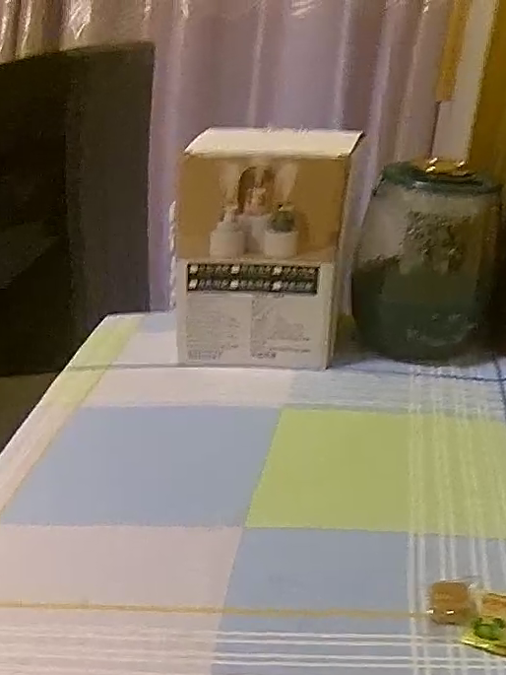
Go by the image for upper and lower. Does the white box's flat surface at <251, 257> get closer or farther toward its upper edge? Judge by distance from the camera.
Closer

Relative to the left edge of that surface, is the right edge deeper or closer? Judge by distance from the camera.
Closer

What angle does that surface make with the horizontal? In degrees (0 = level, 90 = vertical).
90 degrees

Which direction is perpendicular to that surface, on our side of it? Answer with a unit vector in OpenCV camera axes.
(-0.21, 0.38, -0.90)

